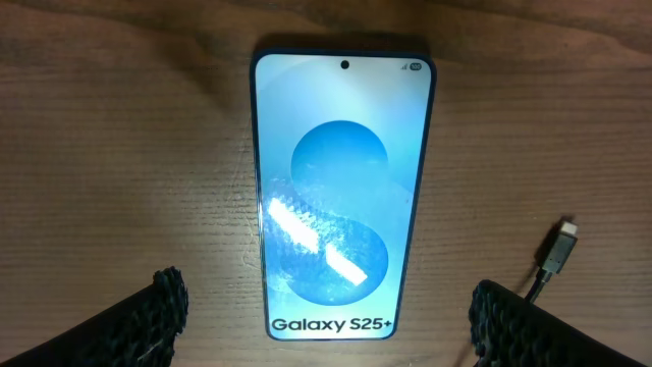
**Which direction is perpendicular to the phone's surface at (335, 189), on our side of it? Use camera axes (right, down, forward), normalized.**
(0.03, 0.42, -0.91)

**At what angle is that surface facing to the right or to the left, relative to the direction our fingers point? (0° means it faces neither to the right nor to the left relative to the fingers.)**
to the right by 3 degrees

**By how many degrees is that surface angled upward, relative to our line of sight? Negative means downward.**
-26

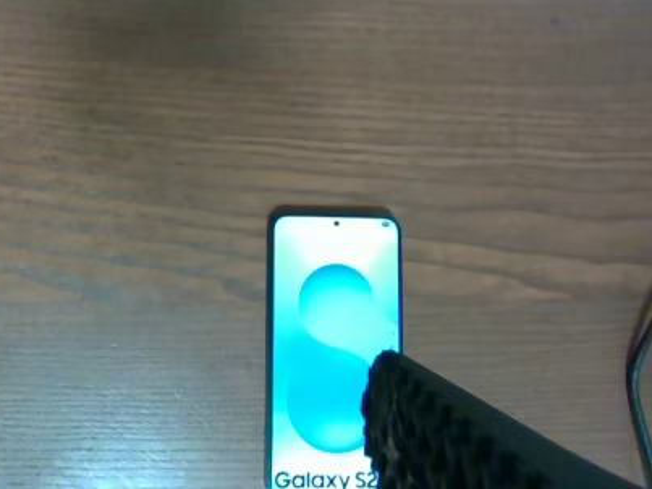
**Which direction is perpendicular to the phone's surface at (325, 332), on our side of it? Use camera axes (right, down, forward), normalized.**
(0.37, 0.01, -0.93)

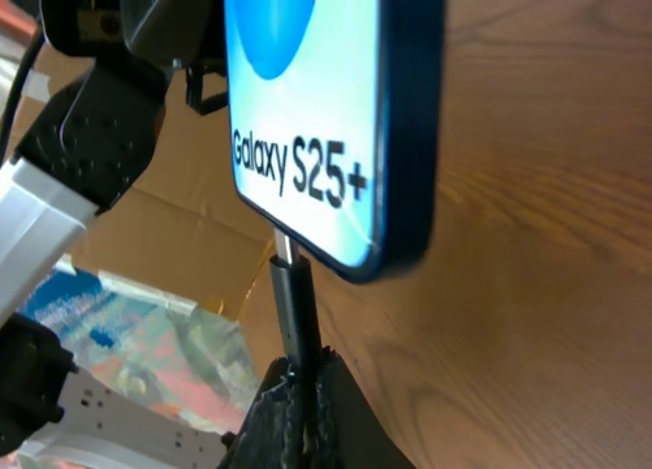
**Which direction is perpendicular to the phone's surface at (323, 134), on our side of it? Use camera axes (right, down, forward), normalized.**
(-0.88, 0.14, -0.46)

